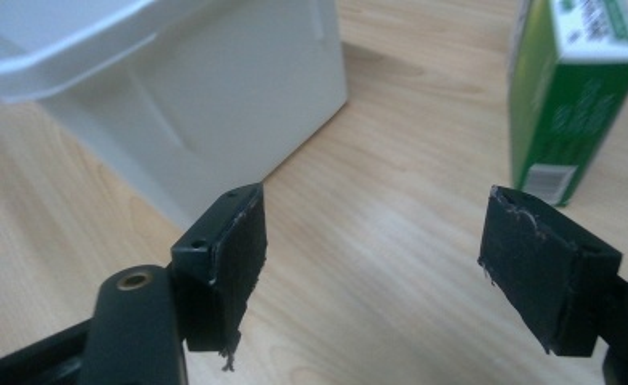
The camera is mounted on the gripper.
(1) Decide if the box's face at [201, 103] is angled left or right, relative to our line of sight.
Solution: right
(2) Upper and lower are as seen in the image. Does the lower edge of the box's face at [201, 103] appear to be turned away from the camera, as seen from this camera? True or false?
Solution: true
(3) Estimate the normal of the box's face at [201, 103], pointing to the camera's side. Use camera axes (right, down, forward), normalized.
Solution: [0.73, 0.46, -0.51]
